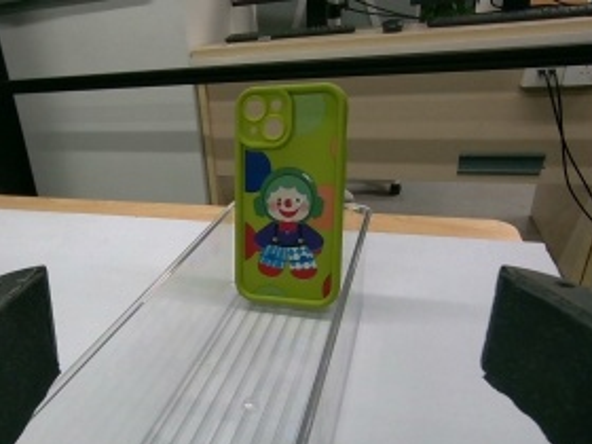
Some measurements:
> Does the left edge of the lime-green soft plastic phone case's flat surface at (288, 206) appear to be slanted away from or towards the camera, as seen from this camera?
away
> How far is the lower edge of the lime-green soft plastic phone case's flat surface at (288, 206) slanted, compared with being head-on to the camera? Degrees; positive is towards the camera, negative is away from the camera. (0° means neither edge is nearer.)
-4
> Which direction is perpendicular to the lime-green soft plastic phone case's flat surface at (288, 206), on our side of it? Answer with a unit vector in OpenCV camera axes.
(-0.23, 0.11, -0.97)
